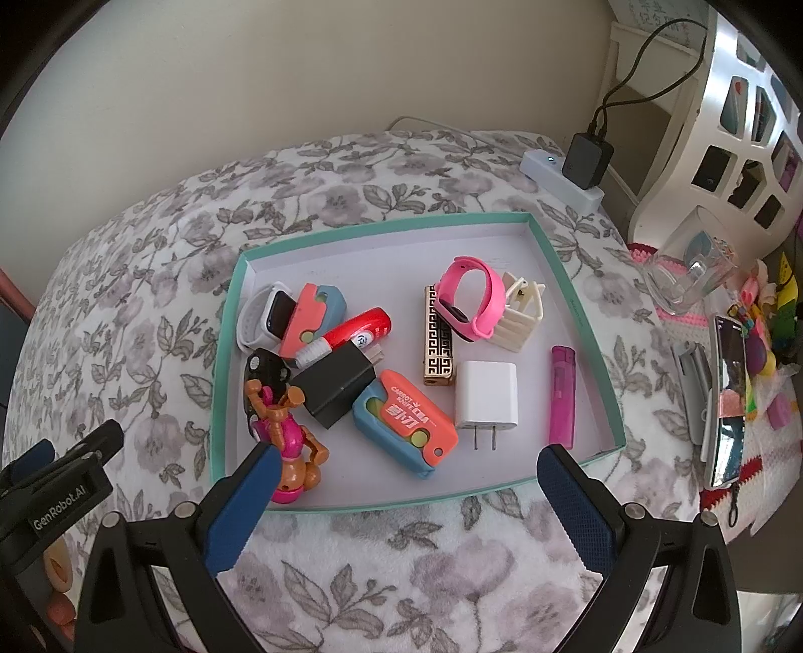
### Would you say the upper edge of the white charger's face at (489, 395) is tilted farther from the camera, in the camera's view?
yes

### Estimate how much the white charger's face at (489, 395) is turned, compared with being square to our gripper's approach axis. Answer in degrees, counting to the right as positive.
-2

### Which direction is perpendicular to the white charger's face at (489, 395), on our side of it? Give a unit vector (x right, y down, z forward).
[-0.04, -0.48, -0.88]

